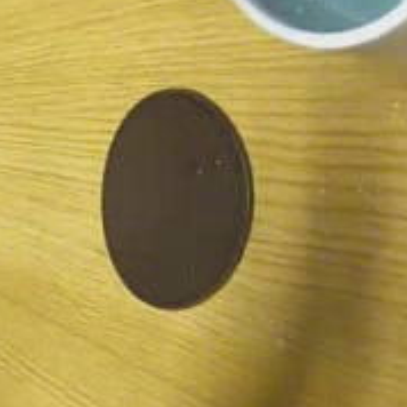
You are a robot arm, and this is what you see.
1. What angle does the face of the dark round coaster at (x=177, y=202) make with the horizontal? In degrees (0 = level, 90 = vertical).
2°
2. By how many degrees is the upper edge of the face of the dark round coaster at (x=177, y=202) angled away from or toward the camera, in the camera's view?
4° toward the camera
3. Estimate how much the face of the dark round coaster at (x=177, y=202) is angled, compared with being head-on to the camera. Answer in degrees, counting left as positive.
42
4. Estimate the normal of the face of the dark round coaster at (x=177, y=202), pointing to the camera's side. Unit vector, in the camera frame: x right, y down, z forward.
(-0.63, 0.05, -0.77)
